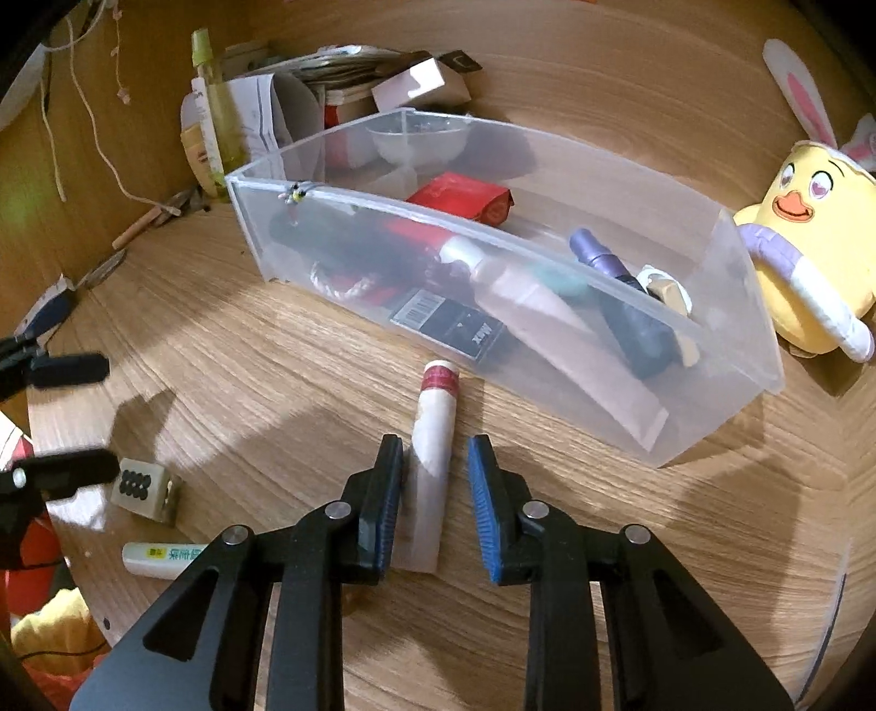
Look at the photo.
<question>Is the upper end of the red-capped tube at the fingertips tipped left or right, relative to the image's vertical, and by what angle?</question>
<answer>Right by 8 degrees</answer>
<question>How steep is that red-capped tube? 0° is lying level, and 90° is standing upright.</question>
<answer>2 degrees</answer>
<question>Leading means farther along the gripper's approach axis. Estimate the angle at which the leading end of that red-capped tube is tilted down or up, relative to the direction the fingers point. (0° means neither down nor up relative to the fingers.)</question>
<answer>Up by 40 degrees</answer>
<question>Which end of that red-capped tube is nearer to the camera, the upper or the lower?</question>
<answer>Lower</answer>
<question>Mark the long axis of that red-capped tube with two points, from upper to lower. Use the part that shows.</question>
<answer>column 443, row 360 and column 414, row 572</answer>
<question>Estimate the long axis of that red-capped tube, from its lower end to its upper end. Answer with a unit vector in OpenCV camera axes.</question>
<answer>x=0.12, y=-0.79, z=0.60</answer>
